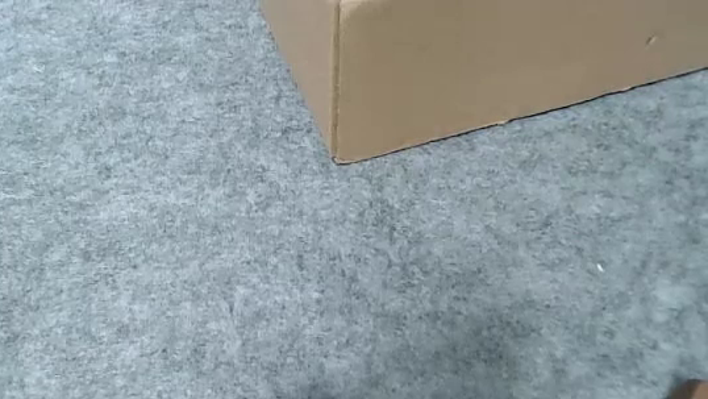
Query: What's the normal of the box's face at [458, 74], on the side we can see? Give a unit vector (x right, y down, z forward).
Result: x=0.30, y=0.71, z=-0.64
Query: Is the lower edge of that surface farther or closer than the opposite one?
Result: farther
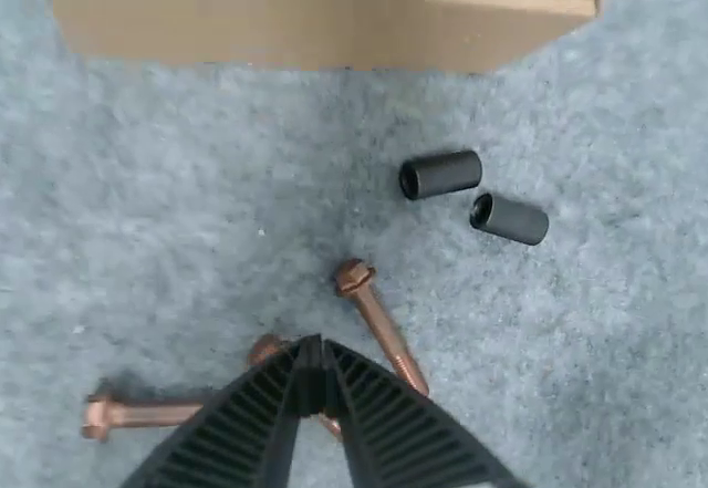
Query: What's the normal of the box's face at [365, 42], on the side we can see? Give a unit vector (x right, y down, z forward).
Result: x=0.04, y=1.00, z=0.03
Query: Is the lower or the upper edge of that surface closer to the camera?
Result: upper
